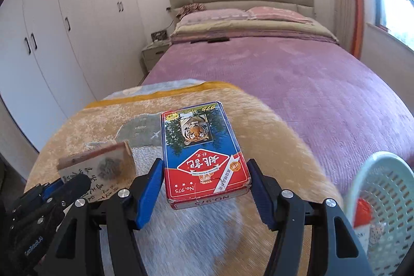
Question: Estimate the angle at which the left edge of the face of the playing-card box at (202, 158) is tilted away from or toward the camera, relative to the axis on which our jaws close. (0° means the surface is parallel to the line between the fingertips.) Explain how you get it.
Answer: Normal (right, down, forward): (-0.08, -0.56, -0.83)
Line between the fingertips: (1.00, 0.00, 0.01)
Result: Away by 5°.

